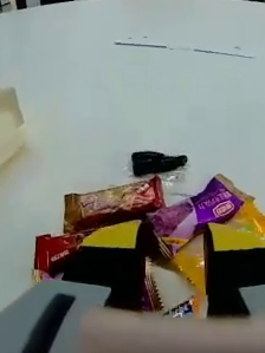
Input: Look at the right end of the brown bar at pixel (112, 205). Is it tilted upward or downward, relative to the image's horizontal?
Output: up
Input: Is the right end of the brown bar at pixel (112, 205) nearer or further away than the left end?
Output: nearer
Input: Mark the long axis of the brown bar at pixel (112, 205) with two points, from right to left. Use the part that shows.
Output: (164, 191) and (59, 217)
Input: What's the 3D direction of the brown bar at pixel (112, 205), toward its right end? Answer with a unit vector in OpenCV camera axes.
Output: (0.96, -0.27, -0.07)
